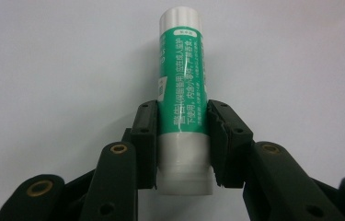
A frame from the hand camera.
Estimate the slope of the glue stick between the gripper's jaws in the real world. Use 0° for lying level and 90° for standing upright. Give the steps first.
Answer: Ends: upper [179, 6]; lower [184, 194]
Axis, lower to upper (right, down, forward): (-0.01, -0.96, 0.27)
Up: (0.02, -0.32, -0.95)
Result: 3°
